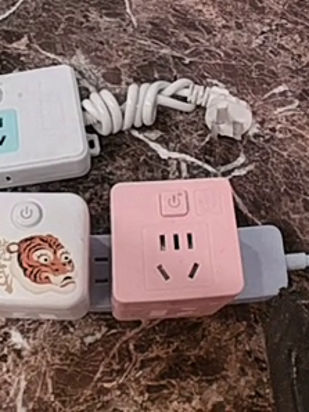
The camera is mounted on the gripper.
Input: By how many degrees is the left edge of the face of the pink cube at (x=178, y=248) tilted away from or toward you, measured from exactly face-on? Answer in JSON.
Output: {"direction": "toward", "degrees": 8}
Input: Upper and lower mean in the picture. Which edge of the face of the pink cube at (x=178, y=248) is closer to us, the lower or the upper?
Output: the lower edge
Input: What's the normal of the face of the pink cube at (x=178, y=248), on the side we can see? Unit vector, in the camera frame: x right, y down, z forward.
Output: x=0.08, y=-0.35, z=-0.93
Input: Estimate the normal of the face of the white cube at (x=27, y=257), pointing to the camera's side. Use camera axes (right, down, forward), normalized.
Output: x=0.09, y=-0.35, z=-0.93
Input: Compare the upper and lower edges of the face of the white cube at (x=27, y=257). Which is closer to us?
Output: the lower edge
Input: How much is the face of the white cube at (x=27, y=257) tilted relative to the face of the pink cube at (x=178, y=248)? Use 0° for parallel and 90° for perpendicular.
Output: 1°
